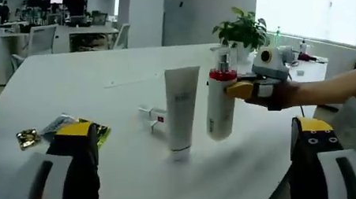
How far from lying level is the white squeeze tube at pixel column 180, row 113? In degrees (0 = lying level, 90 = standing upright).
88°.

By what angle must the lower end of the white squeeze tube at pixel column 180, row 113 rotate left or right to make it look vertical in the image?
Turn it right by 1°.

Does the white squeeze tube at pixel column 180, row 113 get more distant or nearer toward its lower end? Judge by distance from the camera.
More distant.

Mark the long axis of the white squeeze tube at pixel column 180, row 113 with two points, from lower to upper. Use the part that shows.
column 179, row 160 and column 182, row 66

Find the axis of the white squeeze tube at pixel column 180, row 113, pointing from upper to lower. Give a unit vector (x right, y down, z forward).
x=-0.02, y=0.90, z=0.44

